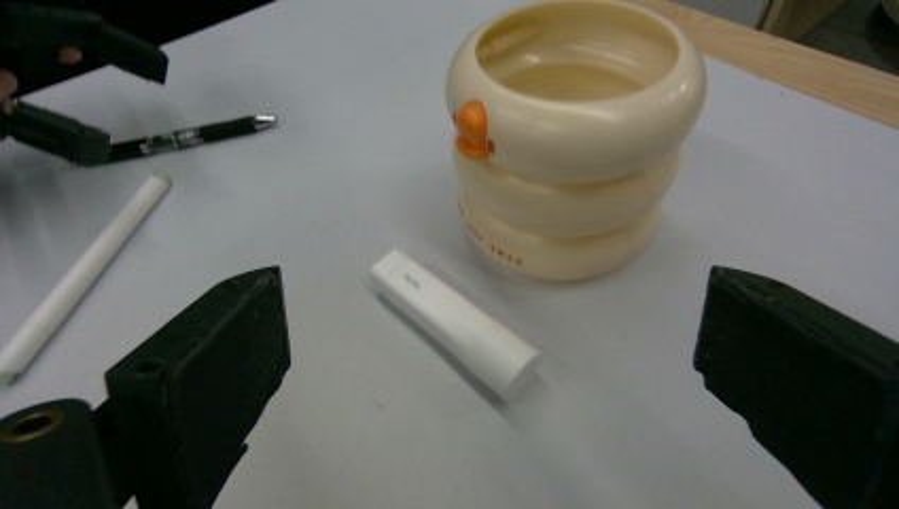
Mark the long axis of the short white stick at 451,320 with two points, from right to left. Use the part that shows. 530,380 and 376,263
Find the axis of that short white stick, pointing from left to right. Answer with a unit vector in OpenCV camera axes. (0.71, 0.47, -0.52)
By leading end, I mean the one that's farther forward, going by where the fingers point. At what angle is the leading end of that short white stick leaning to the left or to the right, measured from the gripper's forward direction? 48° left.
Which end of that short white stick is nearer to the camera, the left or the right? Right.
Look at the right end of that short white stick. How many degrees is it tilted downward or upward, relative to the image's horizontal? 37° down.
